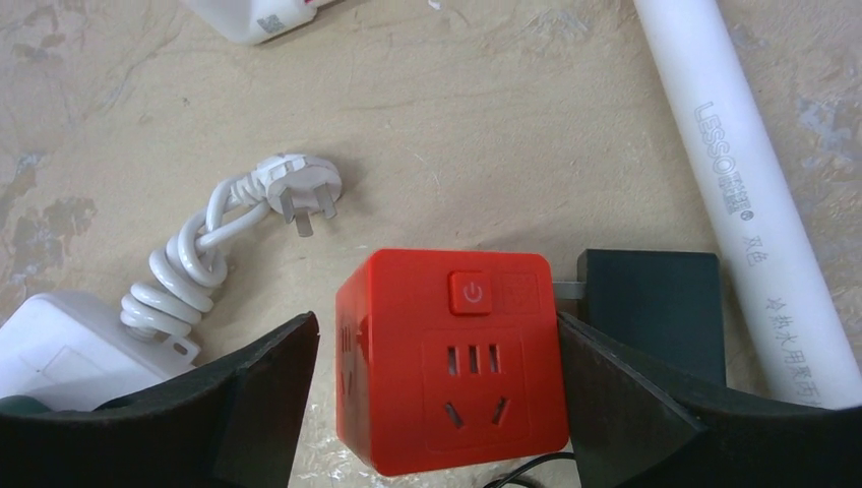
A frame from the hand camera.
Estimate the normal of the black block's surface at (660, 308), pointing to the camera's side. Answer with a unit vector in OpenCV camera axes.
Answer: x=-0.20, y=-0.19, z=-0.96
